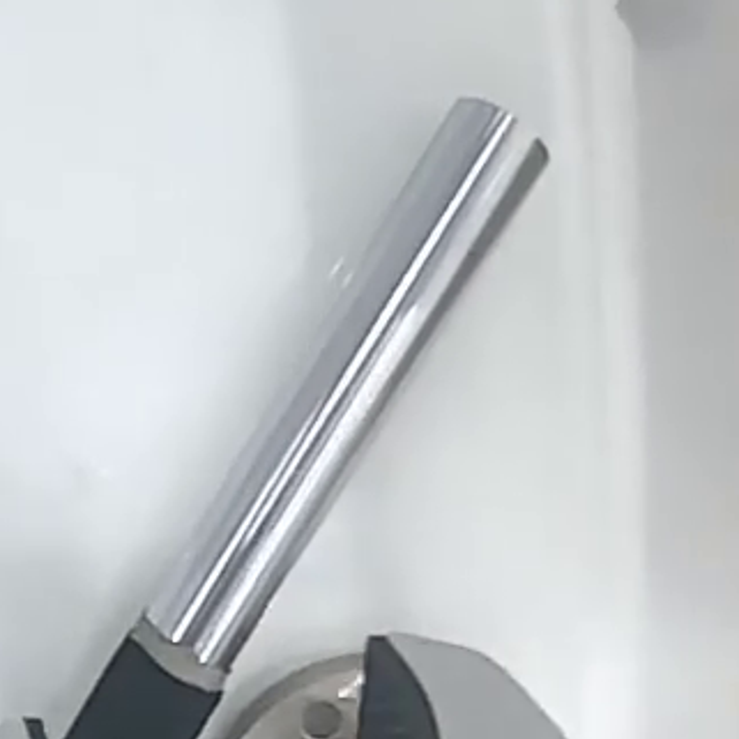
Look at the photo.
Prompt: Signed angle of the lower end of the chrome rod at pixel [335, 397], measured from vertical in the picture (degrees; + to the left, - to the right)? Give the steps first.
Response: Ends: lower [181, 658]; upper [505, 110]
Result: 31

